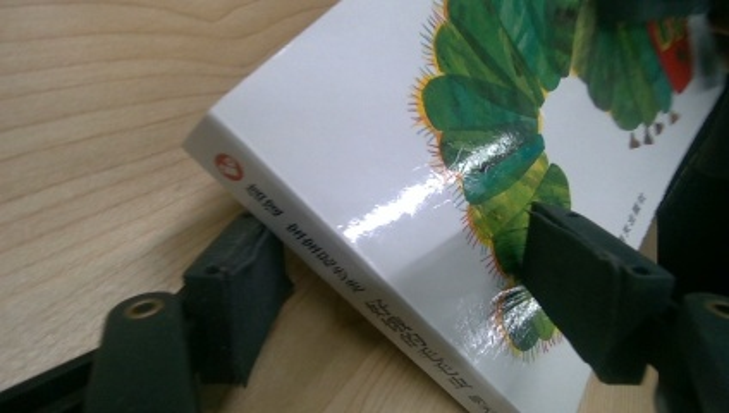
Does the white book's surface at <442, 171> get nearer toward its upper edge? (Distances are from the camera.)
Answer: Nope.
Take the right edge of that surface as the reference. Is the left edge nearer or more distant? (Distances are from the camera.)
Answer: Nearer.
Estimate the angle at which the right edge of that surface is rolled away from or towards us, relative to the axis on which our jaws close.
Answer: 28° away from us.
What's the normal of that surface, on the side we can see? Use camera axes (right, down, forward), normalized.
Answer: [0.47, -0.12, -0.88]
